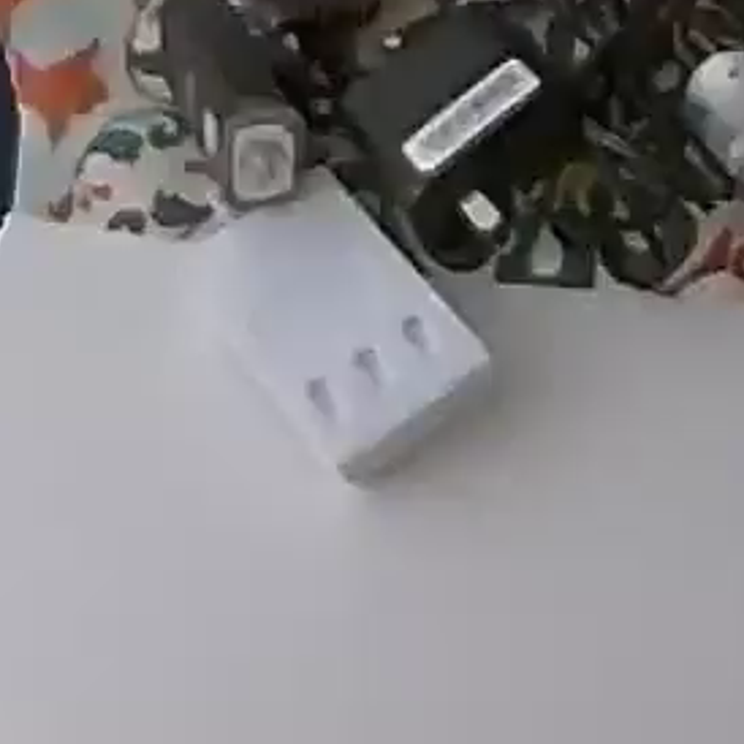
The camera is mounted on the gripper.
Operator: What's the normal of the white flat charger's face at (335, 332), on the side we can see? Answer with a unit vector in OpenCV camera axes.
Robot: [-0.24, -0.40, -0.88]
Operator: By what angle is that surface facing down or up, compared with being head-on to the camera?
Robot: Up by 26 degrees
